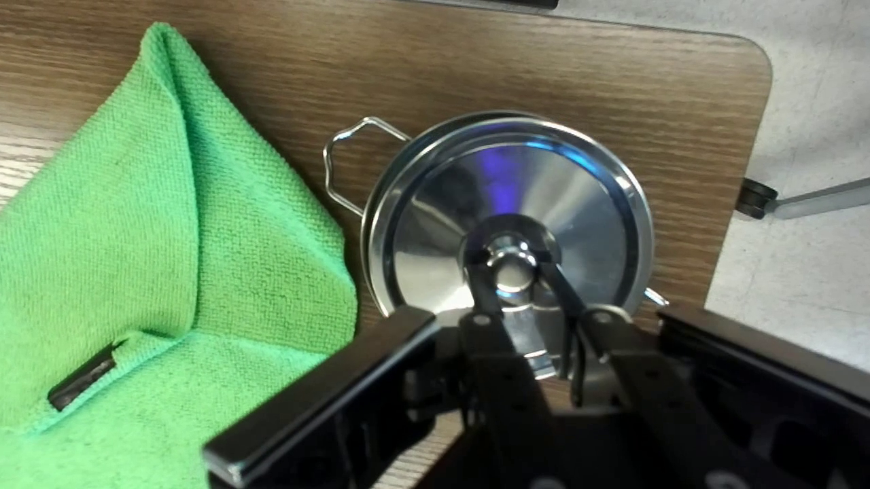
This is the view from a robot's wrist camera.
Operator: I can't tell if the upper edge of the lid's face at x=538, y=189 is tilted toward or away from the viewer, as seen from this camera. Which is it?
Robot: toward
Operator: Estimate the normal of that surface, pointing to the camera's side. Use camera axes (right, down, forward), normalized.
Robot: (-0.04, 0.33, -0.94)
